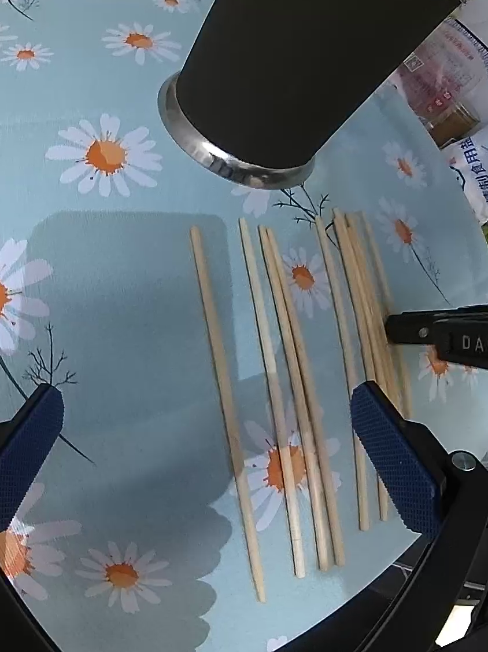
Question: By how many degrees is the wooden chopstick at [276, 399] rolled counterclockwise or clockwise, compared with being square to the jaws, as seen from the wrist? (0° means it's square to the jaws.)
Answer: 10 degrees CCW.

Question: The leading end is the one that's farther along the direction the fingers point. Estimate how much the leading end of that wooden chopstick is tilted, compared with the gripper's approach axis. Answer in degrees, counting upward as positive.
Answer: 55

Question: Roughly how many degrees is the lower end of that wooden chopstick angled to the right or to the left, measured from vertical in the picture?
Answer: 9 degrees right.

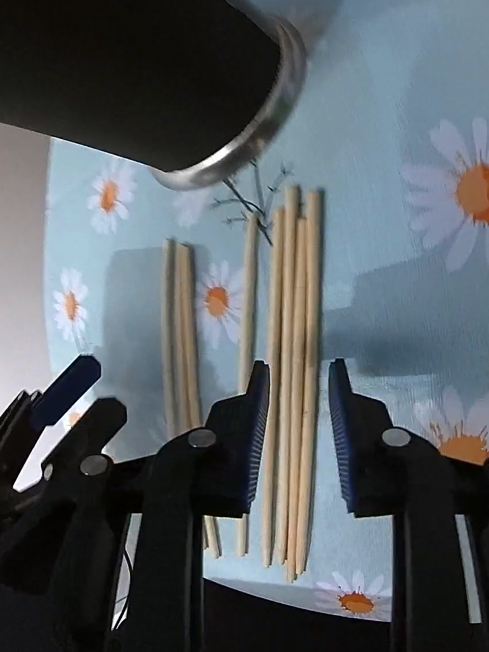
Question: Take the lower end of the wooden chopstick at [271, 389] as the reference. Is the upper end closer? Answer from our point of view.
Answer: Yes.

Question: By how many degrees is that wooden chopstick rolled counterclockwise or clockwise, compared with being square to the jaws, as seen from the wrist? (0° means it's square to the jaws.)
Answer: 3 degrees CW.

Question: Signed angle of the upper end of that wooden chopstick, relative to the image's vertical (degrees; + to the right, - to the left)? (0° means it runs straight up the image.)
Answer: 2

